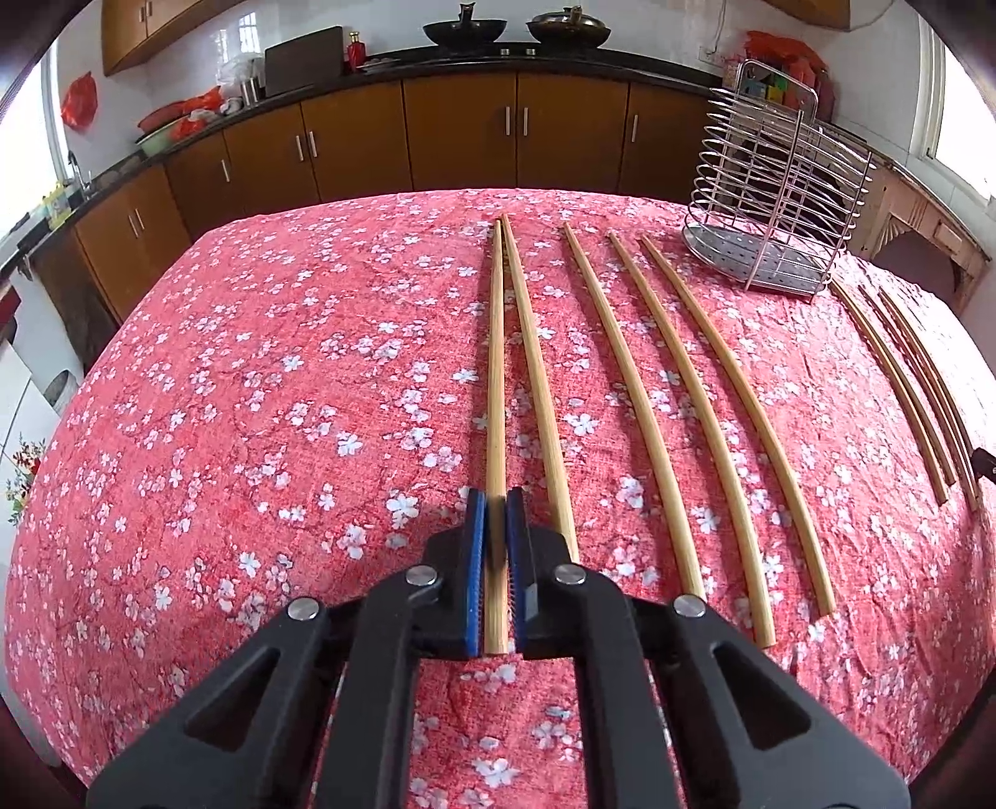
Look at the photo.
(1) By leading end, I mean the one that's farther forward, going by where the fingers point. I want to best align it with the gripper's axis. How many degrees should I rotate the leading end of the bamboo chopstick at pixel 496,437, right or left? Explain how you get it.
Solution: Ends: upper 496,219; lower 497,654
Axis, lower to upper (right, down, forward): [0.00, -0.78, 0.63]
Fingers: [-0.01, -0.26, 0.96]
Result: 0 degrees
